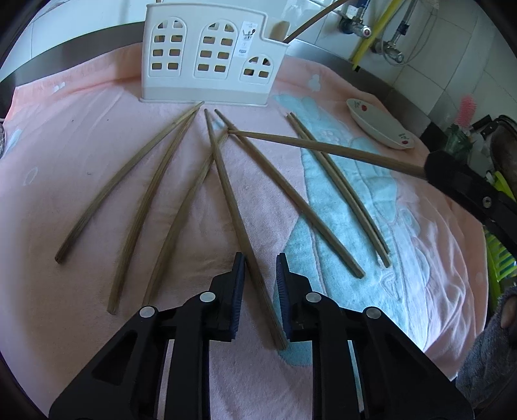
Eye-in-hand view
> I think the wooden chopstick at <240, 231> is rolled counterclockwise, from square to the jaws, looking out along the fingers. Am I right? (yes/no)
yes
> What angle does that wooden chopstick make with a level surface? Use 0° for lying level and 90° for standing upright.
1°
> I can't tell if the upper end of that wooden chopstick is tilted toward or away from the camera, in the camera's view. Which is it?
away
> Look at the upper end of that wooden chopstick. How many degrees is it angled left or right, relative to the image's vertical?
18° left
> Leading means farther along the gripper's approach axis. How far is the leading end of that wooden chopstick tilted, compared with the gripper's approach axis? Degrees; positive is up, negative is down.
45
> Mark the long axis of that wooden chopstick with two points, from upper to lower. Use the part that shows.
<204, 109> and <284, 349>
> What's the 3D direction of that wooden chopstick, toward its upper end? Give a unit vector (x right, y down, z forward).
x=-0.32, y=-0.82, z=0.47
